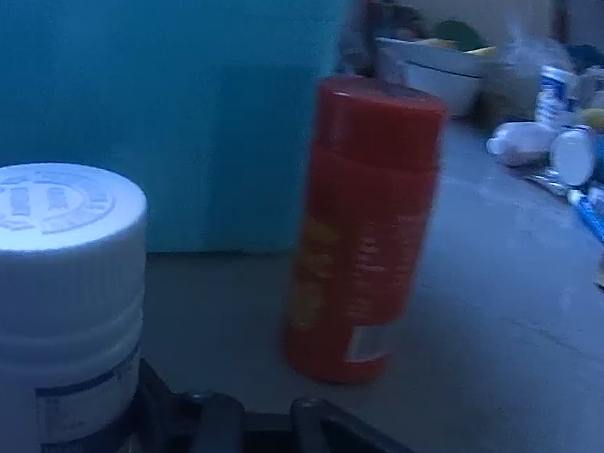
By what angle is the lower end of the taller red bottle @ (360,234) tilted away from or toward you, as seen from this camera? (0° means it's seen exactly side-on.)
away by 26°

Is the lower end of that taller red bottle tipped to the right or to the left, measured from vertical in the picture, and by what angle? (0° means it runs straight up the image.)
left by 12°

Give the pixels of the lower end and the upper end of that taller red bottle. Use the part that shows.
(319,381) and (383,83)

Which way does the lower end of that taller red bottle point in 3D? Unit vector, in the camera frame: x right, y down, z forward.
x=-0.16, y=0.90, z=0.42

